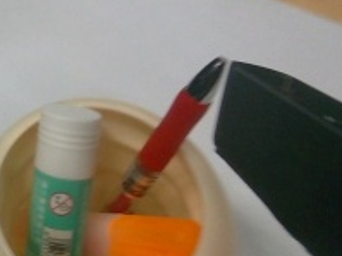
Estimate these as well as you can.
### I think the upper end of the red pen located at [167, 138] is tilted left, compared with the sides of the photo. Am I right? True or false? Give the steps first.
Ends: upper [221, 57]; lower [113, 216]
Result: False.

